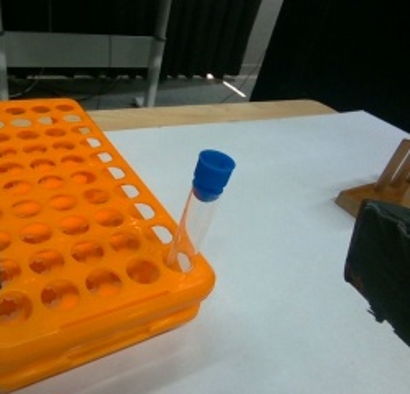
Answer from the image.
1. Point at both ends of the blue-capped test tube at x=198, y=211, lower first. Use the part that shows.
x=177, y=270 and x=219, y=152
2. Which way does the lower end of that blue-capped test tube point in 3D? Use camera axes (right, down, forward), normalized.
[-0.25, 0.71, 0.66]
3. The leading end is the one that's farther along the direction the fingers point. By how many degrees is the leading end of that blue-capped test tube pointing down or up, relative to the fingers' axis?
63° down.
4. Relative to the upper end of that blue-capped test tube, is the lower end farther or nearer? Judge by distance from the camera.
Farther.
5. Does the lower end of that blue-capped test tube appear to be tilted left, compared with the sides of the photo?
Yes.
